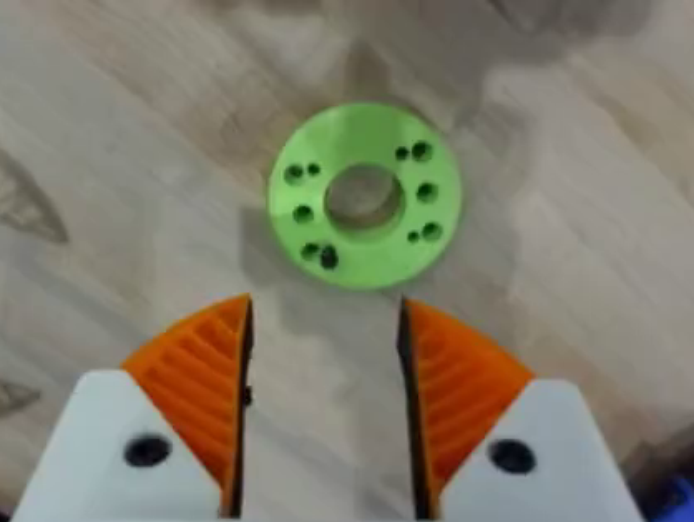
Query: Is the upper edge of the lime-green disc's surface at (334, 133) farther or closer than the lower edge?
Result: Closer.
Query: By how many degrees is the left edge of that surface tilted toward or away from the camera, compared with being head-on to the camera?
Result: 0°.
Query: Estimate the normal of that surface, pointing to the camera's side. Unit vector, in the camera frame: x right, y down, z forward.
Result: x=0.02, y=0.36, z=-0.93
